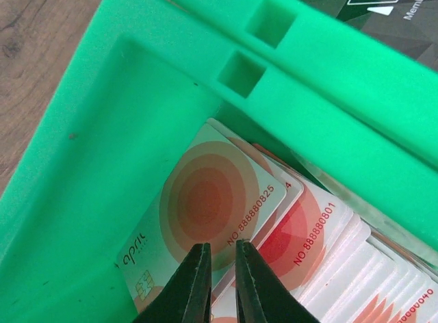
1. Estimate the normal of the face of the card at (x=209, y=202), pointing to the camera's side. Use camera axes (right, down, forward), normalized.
[-0.42, -0.20, -0.88]
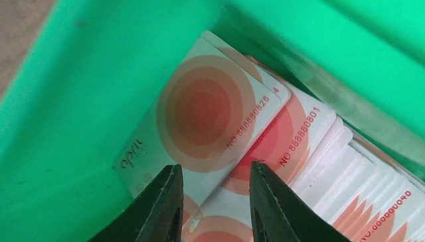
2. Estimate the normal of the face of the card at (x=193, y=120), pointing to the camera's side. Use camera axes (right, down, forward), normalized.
[-0.40, 0.05, -0.92]
